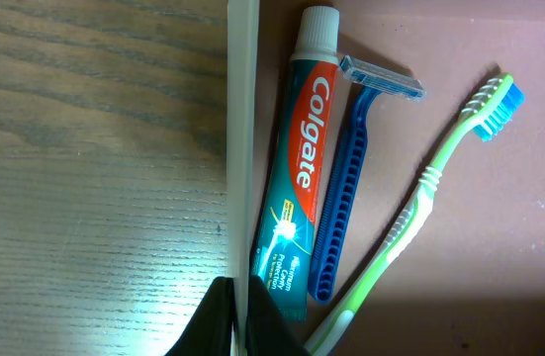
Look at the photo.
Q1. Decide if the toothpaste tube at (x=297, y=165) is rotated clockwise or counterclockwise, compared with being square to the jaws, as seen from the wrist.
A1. clockwise

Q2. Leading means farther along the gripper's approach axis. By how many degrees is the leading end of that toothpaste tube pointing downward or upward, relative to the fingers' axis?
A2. upward by 69 degrees

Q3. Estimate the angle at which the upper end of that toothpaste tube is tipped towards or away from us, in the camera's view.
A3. towards us by 1 degree

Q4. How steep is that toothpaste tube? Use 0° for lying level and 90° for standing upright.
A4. 2 degrees

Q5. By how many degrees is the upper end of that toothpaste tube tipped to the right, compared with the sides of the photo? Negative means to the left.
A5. 9

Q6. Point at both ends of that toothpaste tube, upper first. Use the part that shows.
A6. (x=322, y=6) and (x=272, y=315)

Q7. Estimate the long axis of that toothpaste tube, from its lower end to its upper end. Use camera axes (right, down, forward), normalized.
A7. (0.15, -0.99, -0.07)

